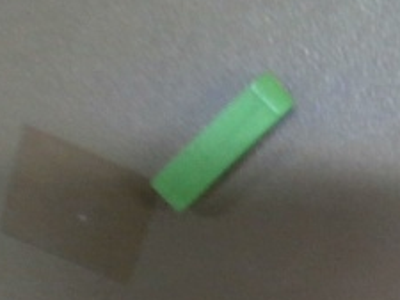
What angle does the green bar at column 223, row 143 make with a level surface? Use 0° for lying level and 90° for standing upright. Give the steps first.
Ends: right column 283, row 86; left column 165, row 199
Axis, left to right (right, down, forward): [0.72, -0.67, -0.21]
Up: [-0.21, 0.02, -0.98]
Result: 2 degrees

